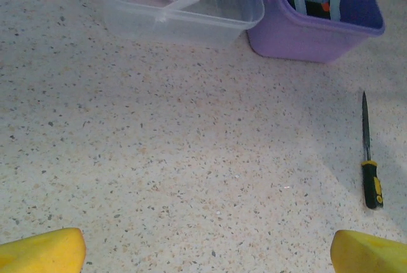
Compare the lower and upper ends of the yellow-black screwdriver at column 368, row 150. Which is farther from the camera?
Upper.
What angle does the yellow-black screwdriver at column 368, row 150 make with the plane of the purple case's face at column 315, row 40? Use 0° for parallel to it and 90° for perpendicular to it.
62 deg.
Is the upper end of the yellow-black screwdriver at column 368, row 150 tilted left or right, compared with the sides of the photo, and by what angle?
Left by 5 deg.
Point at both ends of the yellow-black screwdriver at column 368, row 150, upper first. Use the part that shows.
column 362, row 92 and column 373, row 208
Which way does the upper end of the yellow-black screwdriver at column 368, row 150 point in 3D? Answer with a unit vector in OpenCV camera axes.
x=0.22, y=-0.83, z=0.51
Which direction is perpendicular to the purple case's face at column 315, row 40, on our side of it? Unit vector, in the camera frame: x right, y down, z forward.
x=0.13, y=0.97, z=-0.21
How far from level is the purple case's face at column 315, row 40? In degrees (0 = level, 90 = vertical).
85 deg.
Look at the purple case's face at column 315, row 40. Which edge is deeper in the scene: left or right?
Right.
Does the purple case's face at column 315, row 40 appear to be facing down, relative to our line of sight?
Yes.
